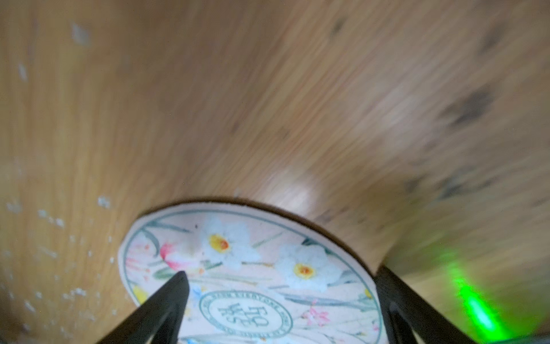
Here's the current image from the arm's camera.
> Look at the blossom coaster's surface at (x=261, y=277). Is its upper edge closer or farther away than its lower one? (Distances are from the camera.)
Closer.
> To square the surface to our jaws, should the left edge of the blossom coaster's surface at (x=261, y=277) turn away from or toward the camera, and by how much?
Turn it toward the camera by 9 deg.
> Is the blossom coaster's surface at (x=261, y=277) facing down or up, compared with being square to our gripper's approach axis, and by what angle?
Down by 3 deg.
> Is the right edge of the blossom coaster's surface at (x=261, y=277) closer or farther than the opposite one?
Closer.
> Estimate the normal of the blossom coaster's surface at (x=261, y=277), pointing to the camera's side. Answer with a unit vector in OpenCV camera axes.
x=-0.16, y=0.49, z=-0.86
